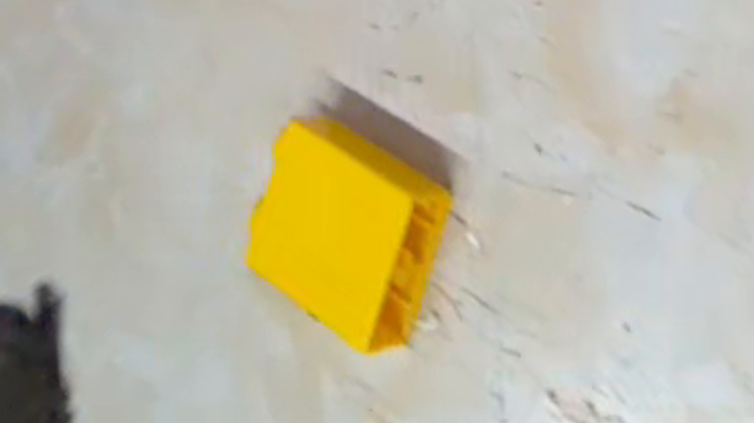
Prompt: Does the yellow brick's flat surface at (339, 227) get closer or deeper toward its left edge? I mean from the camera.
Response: deeper

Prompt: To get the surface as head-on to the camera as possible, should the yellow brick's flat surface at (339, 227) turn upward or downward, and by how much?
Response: turn it up by 3 degrees

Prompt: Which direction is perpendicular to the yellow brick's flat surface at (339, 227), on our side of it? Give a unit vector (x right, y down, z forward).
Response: [-0.60, 0.04, -0.80]

